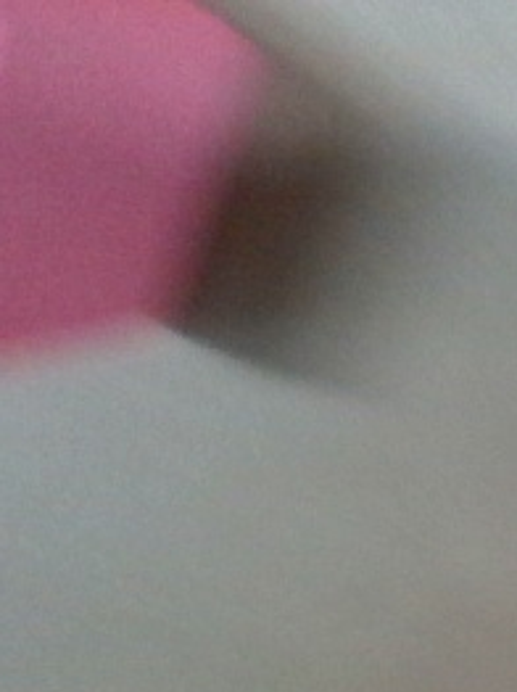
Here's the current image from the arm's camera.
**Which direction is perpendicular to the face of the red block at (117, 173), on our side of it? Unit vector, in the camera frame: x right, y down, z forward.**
(0.83, 0.42, -0.37)

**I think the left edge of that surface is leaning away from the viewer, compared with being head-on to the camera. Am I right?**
No

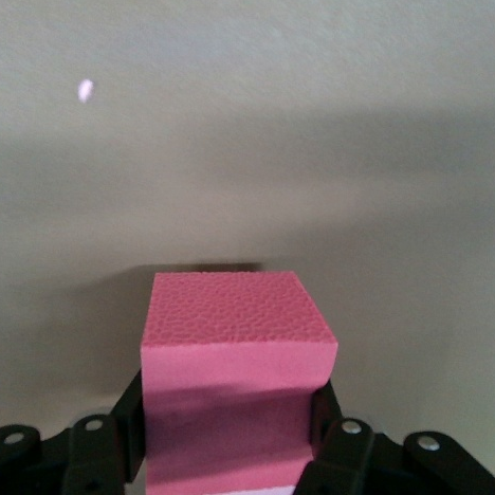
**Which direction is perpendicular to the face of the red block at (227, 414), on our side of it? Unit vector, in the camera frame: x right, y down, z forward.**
(0.16, 0.30, -0.94)

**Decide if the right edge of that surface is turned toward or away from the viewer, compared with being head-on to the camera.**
Away from the viewer

